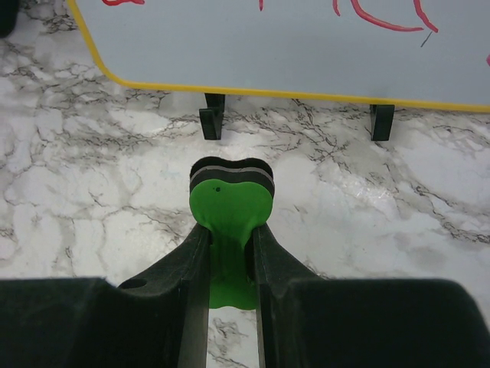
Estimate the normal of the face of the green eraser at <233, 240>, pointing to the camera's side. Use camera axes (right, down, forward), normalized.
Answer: [0.02, 0.43, -0.90]
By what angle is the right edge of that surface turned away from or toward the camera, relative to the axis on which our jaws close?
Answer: 2° away
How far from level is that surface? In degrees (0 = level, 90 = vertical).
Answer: 33°
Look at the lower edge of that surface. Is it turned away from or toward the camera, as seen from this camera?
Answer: away
